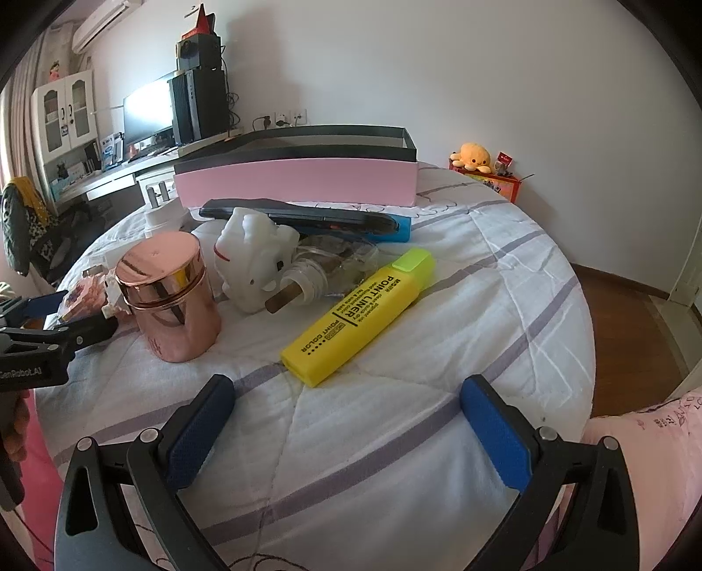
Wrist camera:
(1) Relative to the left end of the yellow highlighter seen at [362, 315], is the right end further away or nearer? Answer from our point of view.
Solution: Further away
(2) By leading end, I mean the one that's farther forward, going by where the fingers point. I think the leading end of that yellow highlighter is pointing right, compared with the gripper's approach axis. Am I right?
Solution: Yes
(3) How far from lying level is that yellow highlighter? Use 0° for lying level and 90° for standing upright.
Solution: 4 degrees
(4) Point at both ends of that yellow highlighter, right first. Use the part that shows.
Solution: [429, 253] and [294, 376]
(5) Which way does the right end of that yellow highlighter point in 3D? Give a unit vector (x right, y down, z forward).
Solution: (0.66, -0.52, 0.54)
